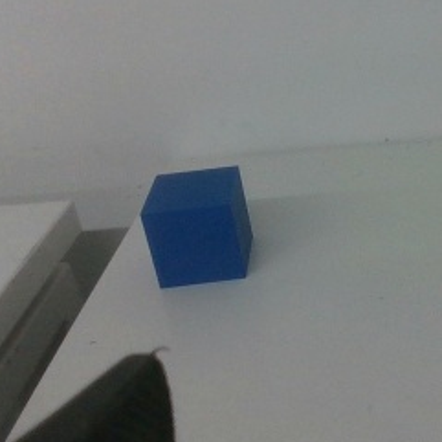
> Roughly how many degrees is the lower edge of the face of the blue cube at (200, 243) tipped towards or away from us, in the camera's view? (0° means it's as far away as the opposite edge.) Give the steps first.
Normal (right, down, forward): [-0.06, 0.52, -0.85]
Result: Away from us by 33 deg.
